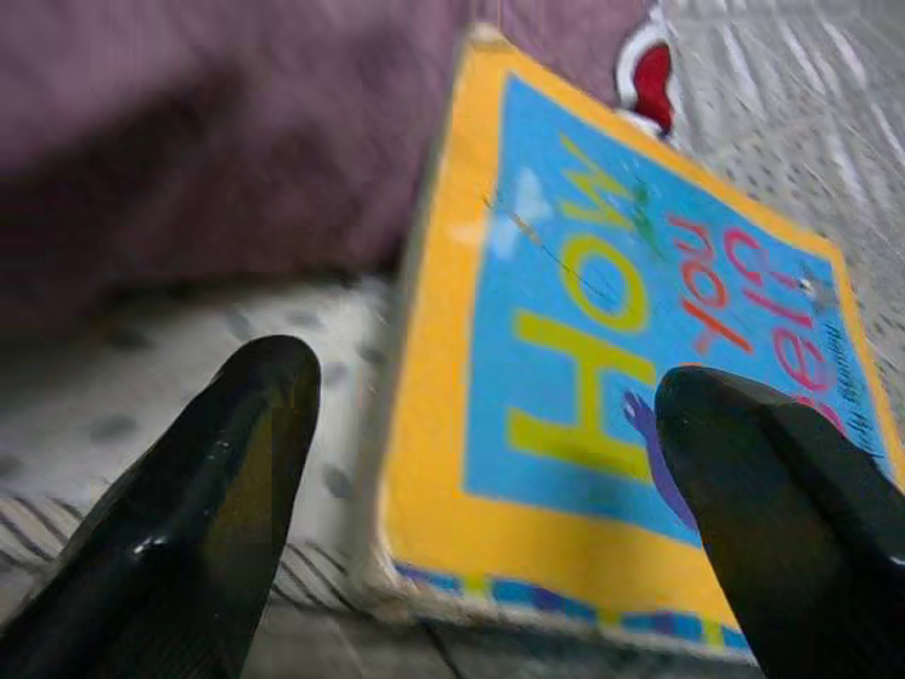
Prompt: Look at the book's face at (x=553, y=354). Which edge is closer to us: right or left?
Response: Left.

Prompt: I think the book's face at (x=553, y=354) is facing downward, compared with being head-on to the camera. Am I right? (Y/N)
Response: N

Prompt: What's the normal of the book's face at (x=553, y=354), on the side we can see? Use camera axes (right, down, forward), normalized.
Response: [0.47, -0.41, -0.78]

